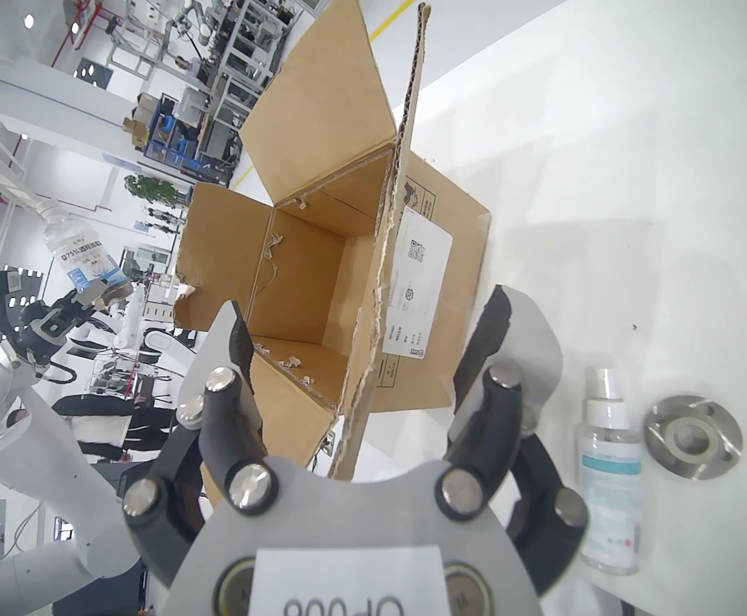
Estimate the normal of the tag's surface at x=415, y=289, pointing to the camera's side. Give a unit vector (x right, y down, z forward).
[0.64, 0.15, -0.75]
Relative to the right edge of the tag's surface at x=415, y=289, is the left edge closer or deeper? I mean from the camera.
closer
